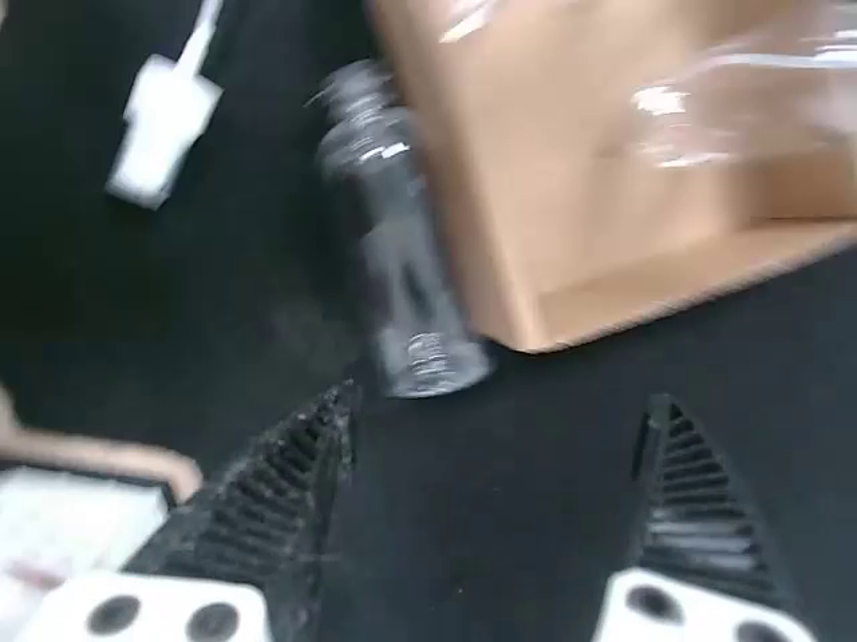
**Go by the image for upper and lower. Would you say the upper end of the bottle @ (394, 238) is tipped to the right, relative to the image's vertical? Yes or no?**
no

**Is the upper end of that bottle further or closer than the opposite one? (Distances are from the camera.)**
further

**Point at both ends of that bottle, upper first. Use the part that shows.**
(348, 65) and (436, 397)

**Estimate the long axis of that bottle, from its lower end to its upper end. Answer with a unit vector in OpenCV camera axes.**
x=-0.26, y=-0.96, z=0.08

